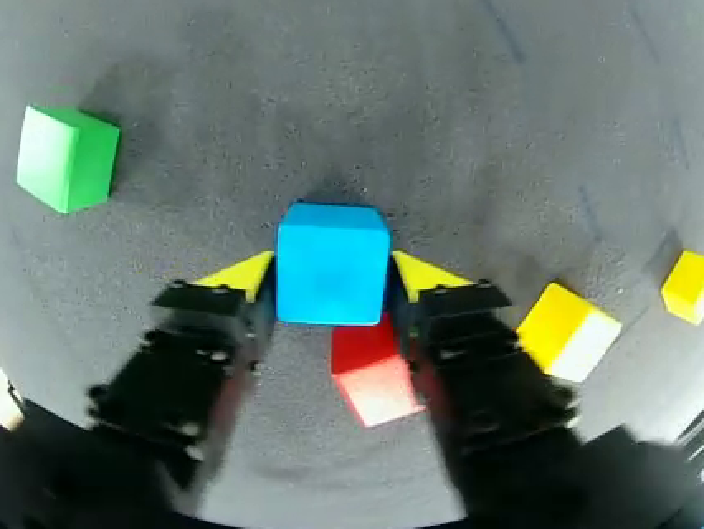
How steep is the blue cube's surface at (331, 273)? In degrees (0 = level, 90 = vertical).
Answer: 1 degree
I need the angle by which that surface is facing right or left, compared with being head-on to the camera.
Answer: 0 degrees
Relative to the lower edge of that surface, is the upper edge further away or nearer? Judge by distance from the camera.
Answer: Nearer
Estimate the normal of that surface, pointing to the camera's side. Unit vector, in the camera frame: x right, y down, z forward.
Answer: [0.06, 0.37, -0.93]
